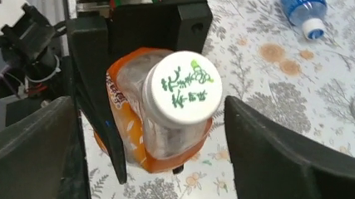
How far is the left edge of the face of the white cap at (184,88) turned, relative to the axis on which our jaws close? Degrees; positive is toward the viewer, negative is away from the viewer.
8
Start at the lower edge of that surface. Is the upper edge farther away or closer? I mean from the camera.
farther away
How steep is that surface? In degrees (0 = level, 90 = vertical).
28°
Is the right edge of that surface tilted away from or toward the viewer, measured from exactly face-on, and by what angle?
away from the viewer by 14°
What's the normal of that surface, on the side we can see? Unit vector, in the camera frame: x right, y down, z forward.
[0.22, -0.17, -0.96]
